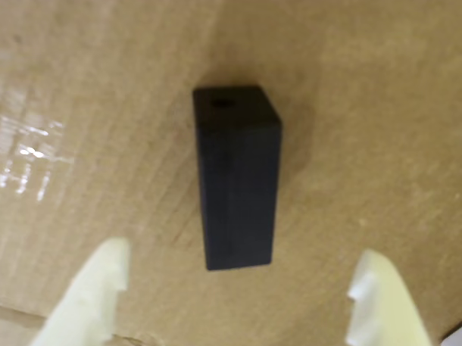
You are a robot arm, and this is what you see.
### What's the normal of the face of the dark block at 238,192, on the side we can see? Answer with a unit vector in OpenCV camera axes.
x=0.14, y=0.68, z=-0.72

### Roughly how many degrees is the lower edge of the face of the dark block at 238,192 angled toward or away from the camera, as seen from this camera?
Away by 45°.

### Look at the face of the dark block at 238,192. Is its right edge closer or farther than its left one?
Farther.

